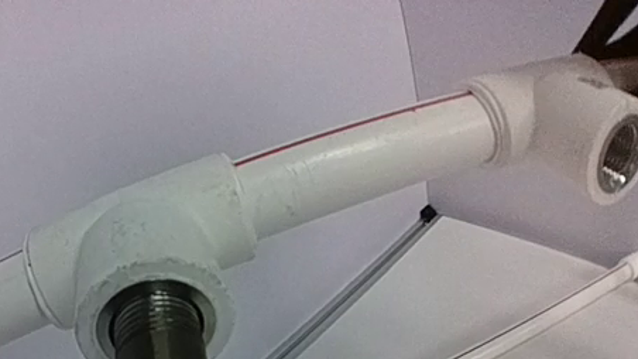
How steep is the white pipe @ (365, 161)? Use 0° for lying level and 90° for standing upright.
2 degrees
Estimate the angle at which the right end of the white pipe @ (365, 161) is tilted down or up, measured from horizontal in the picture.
up by 18 degrees
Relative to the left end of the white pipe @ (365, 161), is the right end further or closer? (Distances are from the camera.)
further
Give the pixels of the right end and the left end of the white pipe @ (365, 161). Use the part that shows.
(491, 124) and (242, 203)
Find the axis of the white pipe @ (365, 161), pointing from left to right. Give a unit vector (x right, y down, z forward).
[0.89, -0.31, 0.33]
